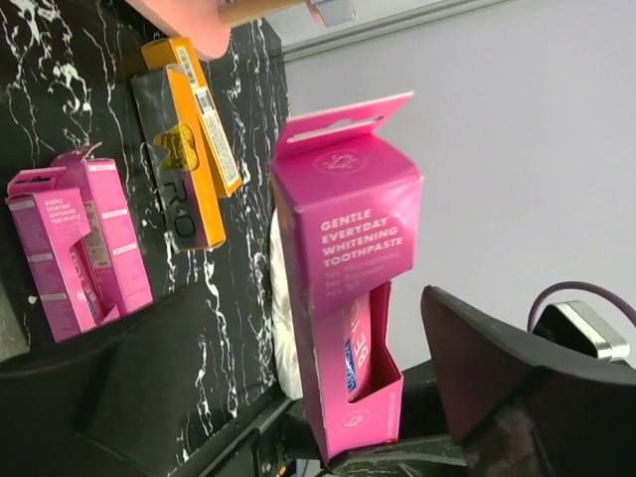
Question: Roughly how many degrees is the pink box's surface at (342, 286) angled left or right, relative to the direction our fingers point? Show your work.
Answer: Normal (right, down, forward): x=0.29, y=0.56, z=-0.78
Fingers: x=0.01, y=-0.76, z=0.66
Result: 18 degrees right.

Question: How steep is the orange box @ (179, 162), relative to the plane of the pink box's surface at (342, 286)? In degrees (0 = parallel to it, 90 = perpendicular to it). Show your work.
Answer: Ends: upper (157, 66); lower (199, 249)
Axis, lower to upper (right, down, forward): x=-0.18, y=-0.97, z=-0.15
Other normal: x=0.29, y=0.56, z=-0.78
Result: 29 degrees.

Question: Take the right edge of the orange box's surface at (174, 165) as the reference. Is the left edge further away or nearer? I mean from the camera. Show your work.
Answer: Normal (right, down, forward): x=-0.30, y=0.22, z=-0.93
Result: Further away.

